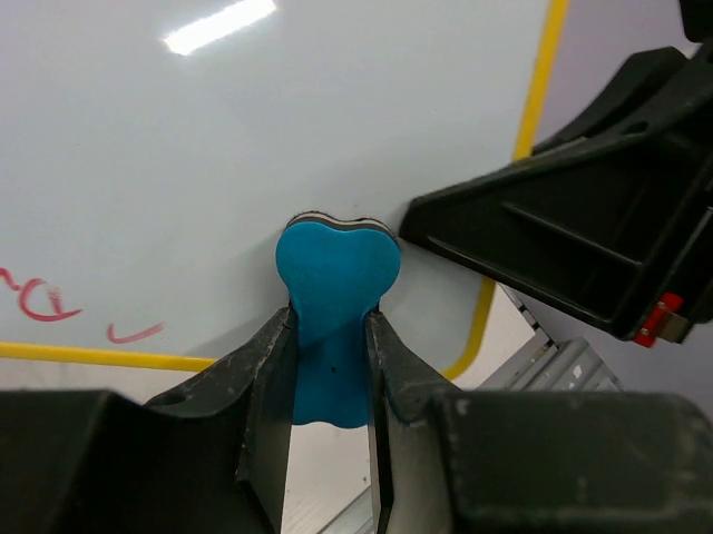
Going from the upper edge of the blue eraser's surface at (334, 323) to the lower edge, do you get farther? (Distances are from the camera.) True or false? True
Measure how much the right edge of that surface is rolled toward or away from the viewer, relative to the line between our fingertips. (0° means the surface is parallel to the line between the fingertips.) Away by 2 degrees
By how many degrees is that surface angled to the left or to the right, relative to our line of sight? 0 degrees
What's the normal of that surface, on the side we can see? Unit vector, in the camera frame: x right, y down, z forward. (0.04, 0.33, -0.94)
